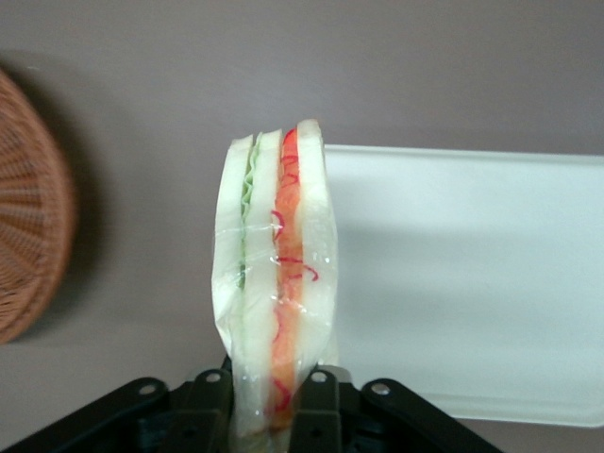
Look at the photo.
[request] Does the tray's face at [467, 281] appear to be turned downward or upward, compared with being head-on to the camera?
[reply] Down.
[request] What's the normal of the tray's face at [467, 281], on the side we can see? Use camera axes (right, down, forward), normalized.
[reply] [-0.07, 0.17, -0.98]
